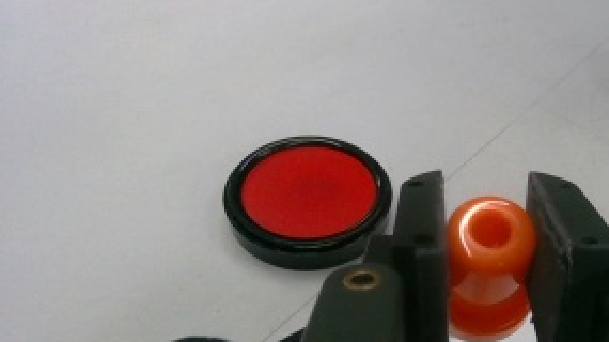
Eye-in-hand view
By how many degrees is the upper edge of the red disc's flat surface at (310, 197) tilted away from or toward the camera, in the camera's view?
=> Away from the camera by 44°
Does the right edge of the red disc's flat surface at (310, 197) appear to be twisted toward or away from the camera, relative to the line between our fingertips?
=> Away from the camera
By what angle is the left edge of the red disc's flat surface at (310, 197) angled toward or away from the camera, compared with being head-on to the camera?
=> Away from the camera by 5°
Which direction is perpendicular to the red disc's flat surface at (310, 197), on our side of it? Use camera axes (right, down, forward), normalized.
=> x=-0.07, y=-0.73, z=-0.68
